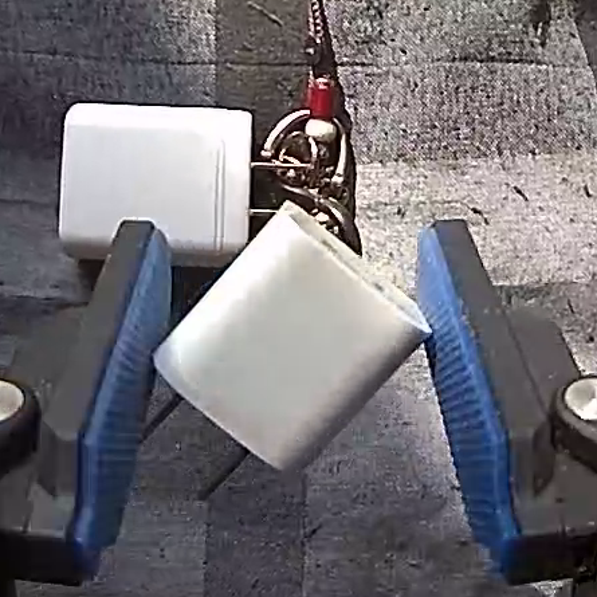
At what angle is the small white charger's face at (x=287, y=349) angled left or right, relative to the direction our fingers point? left by 1 degree
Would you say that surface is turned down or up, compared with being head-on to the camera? down
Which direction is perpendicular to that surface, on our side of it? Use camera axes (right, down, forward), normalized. [-0.02, 0.13, -0.99]
